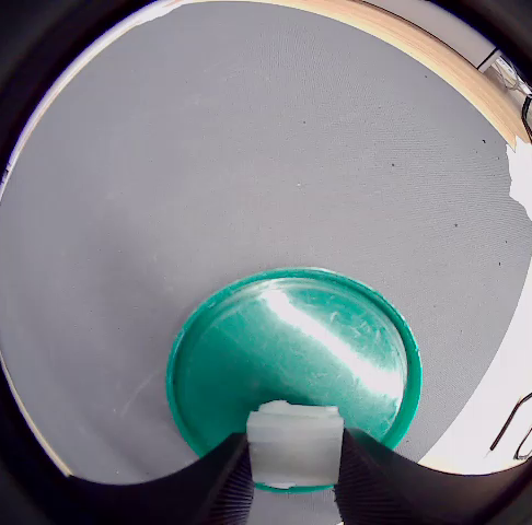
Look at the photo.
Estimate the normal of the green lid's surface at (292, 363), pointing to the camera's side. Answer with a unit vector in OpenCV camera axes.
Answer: [-0.03, -0.10, -0.99]
